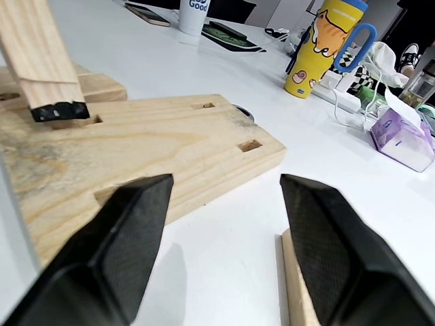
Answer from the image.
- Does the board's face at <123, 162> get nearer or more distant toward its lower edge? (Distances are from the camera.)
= Nearer.
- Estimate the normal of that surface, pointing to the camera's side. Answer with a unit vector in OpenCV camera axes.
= (0.29, -0.72, -0.63)
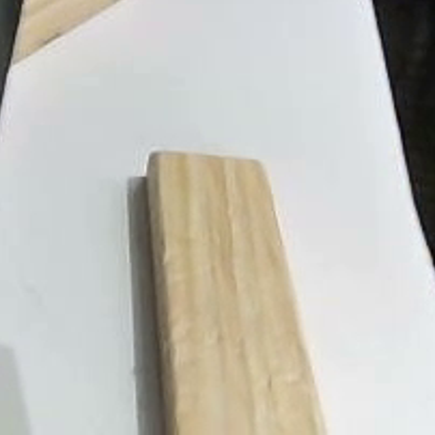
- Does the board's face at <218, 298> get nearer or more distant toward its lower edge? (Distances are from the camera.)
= Nearer.
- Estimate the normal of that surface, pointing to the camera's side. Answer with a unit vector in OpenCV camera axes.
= (0.20, -0.51, -0.84)
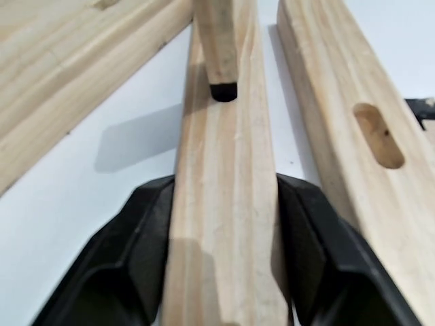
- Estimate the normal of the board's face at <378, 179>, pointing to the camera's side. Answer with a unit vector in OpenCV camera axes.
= (0.01, -0.45, -0.89)
